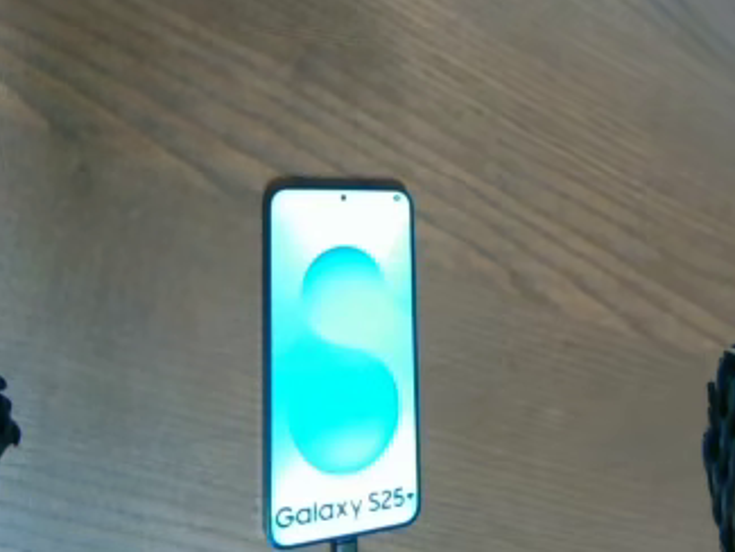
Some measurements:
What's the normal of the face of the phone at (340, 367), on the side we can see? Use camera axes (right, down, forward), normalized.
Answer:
[0.43, 0.03, -0.90]
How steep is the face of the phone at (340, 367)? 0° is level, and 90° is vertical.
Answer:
1°.
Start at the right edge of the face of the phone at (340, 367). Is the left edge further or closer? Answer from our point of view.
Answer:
Closer.
